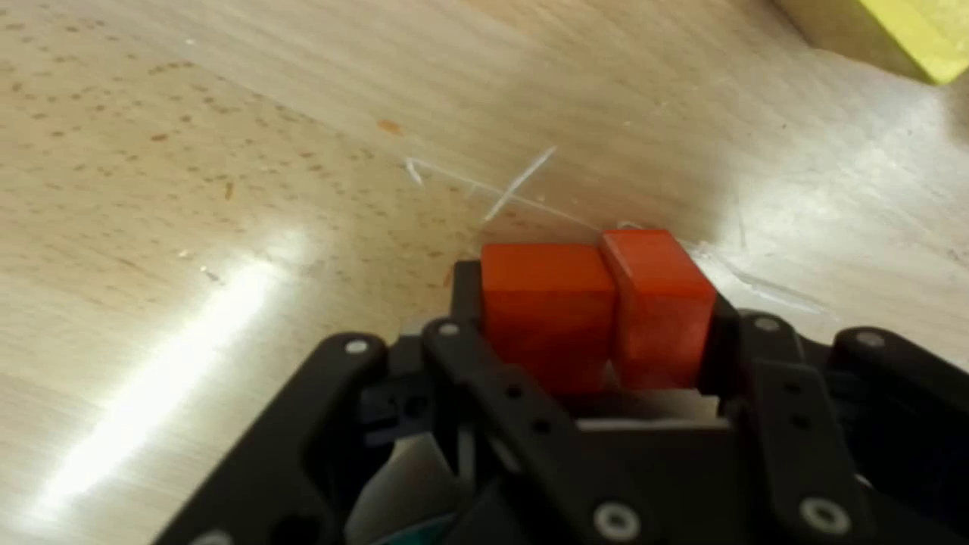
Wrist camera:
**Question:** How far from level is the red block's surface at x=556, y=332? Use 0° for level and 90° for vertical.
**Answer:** 8 deg

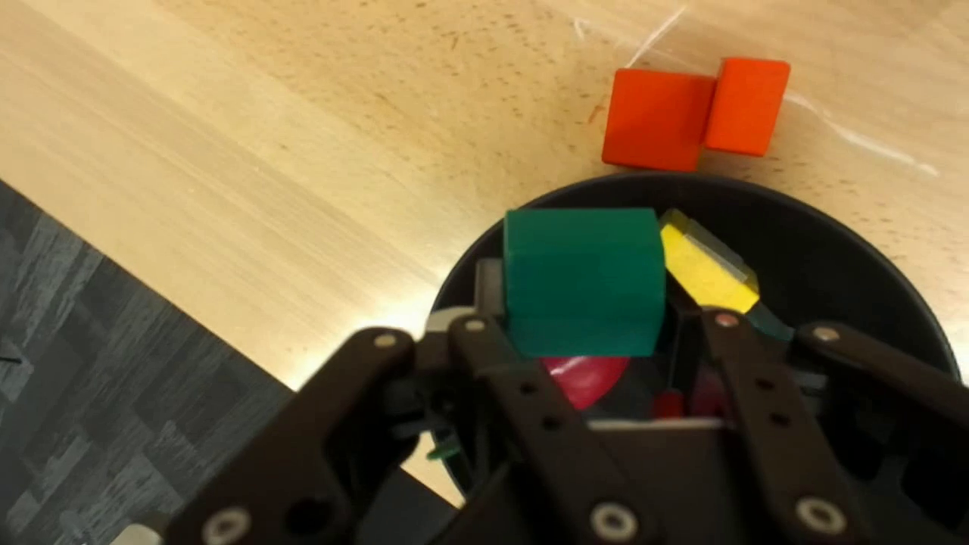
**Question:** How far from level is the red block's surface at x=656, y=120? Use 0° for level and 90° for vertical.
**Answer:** 3 deg

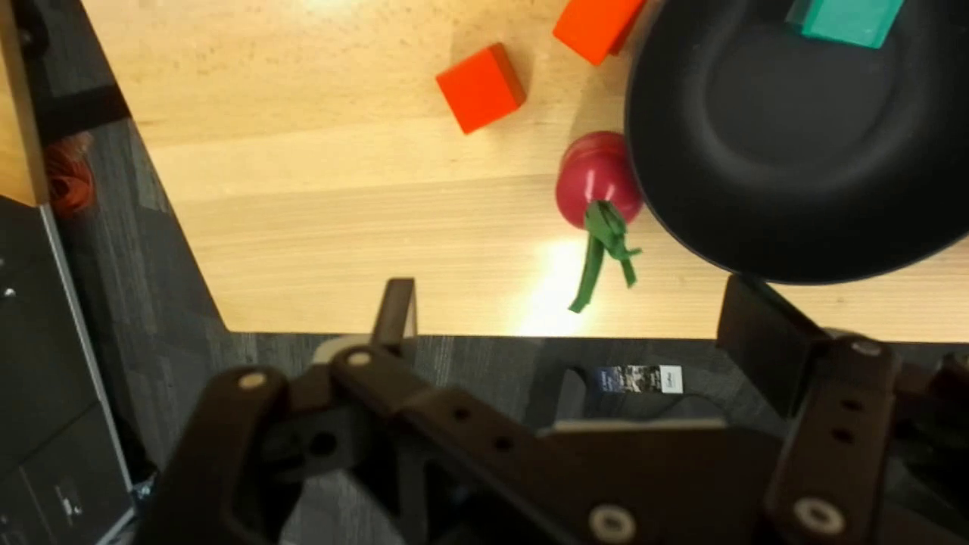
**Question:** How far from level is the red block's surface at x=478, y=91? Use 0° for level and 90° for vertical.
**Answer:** 1 deg

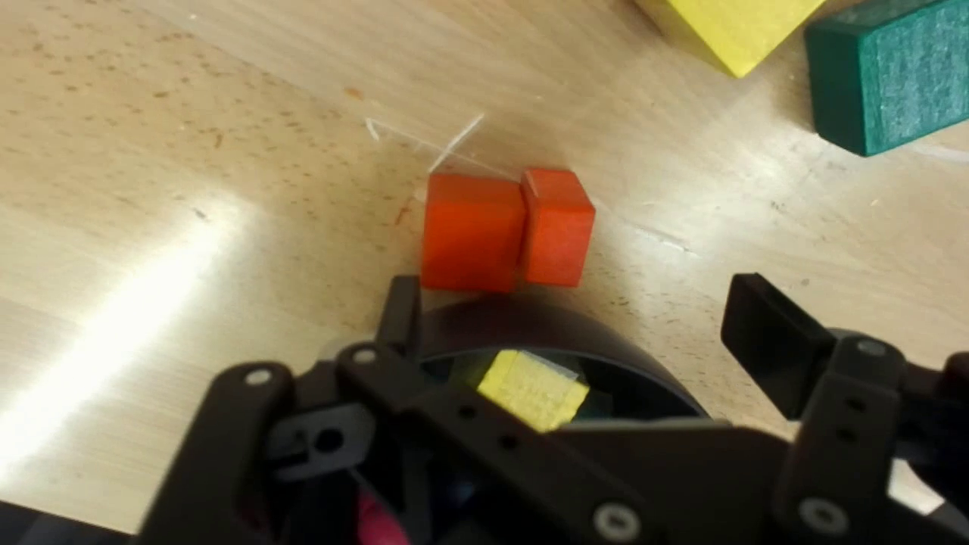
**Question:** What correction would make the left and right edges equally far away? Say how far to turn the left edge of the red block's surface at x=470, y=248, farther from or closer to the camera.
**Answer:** turn it 2 deg farther from the camera

